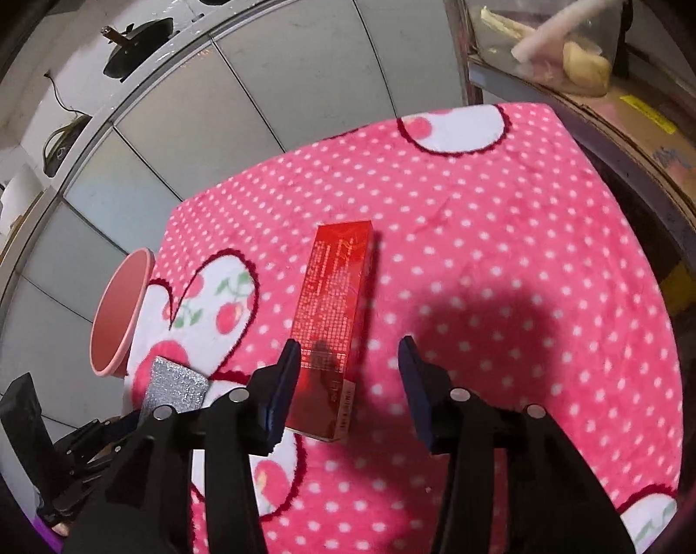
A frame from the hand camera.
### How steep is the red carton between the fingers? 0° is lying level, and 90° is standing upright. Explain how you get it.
Ends: upper x=342, y=217; lower x=321, y=441
Axis, lower to upper (right, down, forward): [0.07, -0.88, 0.46]
Up: [-0.33, -0.47, -0.82]
Result: 0 degrees

